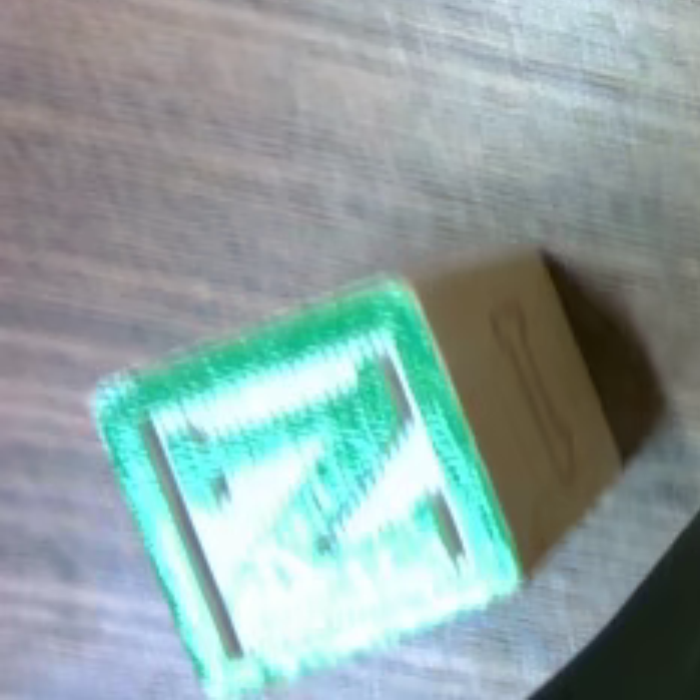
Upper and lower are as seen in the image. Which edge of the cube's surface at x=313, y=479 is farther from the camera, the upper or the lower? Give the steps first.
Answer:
Normal (right, down, forward): [-0.49, 0.21, -0.85]
Result: The lower edge.
